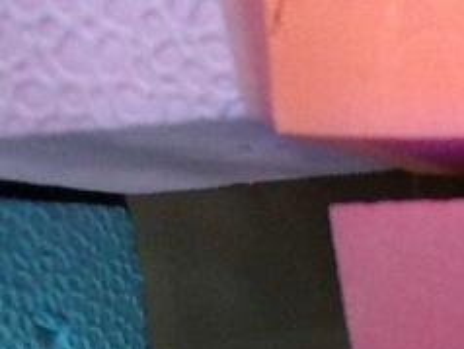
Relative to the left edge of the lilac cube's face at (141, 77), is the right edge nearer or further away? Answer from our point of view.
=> Nearer
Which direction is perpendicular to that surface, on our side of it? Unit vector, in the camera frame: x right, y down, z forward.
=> x=-0.51, y=-0.02, z=-0.86
